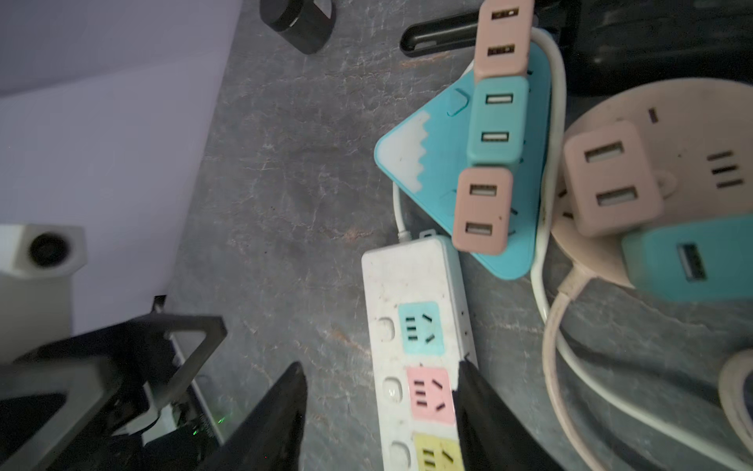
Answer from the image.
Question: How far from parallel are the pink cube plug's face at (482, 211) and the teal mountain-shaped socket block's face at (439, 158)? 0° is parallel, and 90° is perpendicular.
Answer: 3°

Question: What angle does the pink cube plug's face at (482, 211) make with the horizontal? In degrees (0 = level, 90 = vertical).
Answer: 7°

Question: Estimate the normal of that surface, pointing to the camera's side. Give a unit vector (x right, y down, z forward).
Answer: x=-0.46, y=-0.07, z=-0.89

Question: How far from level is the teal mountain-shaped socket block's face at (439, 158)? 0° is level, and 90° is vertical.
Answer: 9°

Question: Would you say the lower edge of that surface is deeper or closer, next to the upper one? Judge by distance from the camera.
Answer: closer

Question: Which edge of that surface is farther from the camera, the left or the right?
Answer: left

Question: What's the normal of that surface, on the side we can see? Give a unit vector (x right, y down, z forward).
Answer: x=-0.44, y=-0.12, z=-0.89

